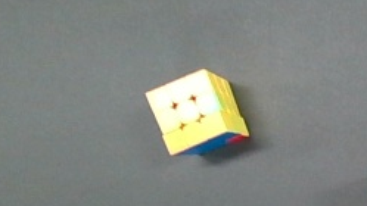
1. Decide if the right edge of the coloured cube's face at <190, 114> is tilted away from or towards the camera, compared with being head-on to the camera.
towards the camera
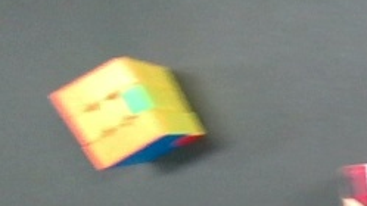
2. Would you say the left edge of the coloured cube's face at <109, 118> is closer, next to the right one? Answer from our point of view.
no
